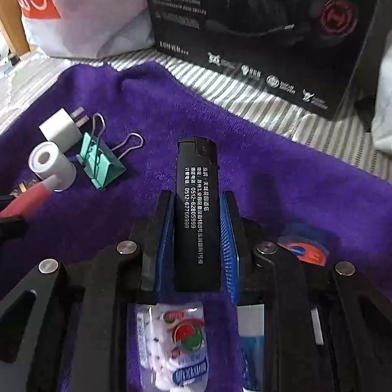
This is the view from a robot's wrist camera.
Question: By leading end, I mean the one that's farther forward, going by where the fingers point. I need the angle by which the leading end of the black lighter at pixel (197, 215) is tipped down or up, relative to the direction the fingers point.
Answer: Up by 37 deg

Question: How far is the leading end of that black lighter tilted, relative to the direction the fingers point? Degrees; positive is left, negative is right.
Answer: -2

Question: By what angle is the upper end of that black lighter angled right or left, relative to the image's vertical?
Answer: Right by 2 deg

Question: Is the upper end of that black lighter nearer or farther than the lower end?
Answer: Farther

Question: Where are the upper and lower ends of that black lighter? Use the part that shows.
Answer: (199, 137) and (194, 292)

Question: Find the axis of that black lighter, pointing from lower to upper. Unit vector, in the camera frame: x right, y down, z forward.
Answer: [0.03, -0.91, 0.41]

